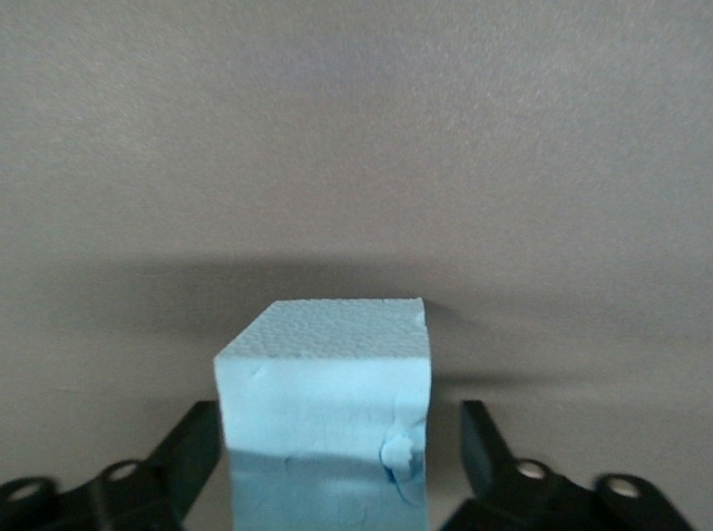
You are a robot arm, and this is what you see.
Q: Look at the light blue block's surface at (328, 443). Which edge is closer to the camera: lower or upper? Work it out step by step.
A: Normal (right, down, forward): x=-0.08, y=0.16, z=-0.98
Result: upper
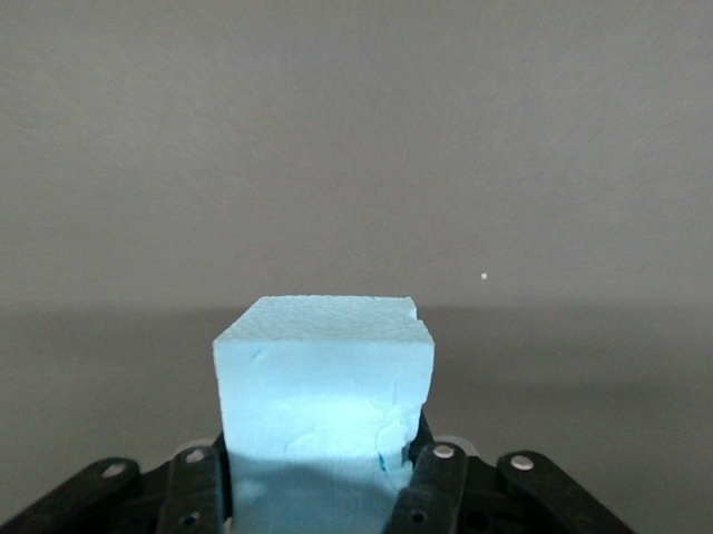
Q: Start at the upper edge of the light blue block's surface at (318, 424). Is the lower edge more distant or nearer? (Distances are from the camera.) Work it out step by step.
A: Normal (right, down, forward): x=0.05, y=0.19, z=-0.98
Result: more distant
